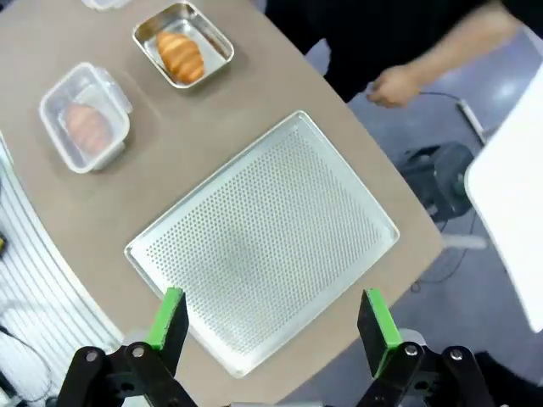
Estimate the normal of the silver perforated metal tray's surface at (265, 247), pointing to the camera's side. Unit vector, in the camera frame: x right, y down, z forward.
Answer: x=0.13, y=-0.08, z=-0.99
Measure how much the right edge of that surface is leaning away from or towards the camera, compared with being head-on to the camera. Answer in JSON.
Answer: {"direction": "away", "degrees": 6}
